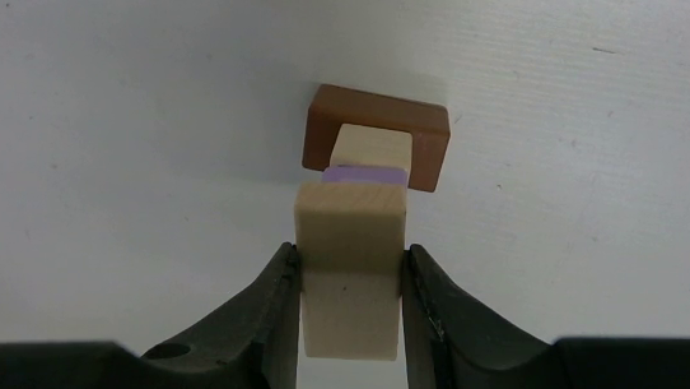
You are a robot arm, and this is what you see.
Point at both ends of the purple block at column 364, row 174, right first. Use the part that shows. column 407, row 176 and column 322, row 173
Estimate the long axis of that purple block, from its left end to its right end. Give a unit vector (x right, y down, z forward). x=0.99, y=0.04, z=-0.09
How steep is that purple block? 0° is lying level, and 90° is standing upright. 2 degrees.
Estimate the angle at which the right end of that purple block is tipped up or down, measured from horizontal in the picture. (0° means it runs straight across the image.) Down by 2 degrees.
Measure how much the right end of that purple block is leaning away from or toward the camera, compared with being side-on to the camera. Toward by 3 degrees.
